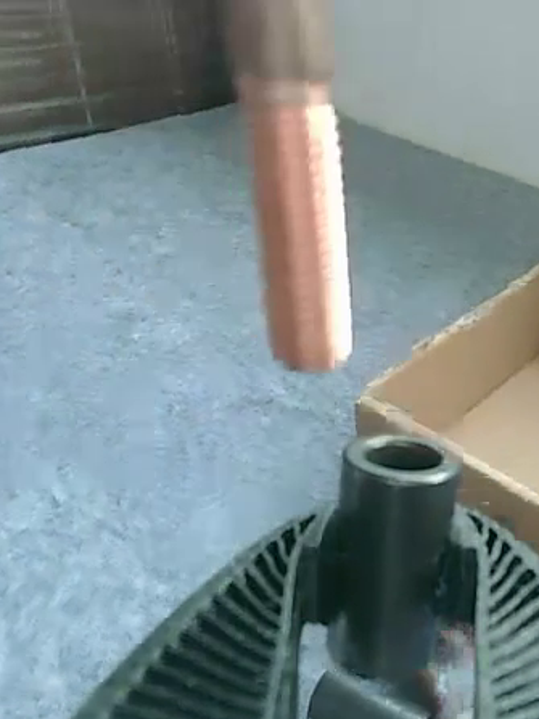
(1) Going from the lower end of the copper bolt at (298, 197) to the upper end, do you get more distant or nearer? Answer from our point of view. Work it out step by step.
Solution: Ends: upper (282, 0); lower (312, 370)
Axis, lower to upper (right, down, forward): (-0.09, -0.91, -0.41)
Result: Nearer
